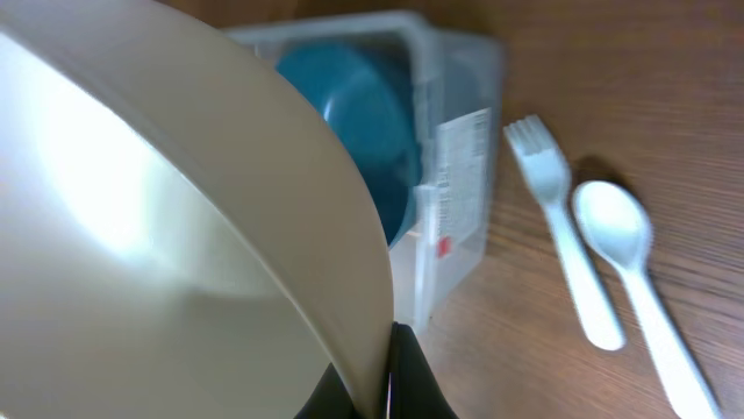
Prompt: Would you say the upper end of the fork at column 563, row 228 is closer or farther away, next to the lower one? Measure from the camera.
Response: closer

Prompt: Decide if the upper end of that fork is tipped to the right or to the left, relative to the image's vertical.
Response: left

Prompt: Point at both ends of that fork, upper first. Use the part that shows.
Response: column 524, row 118 and column 606, row 351

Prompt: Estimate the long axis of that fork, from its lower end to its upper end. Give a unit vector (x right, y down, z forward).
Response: [-0.37, -0.92, -0.09]

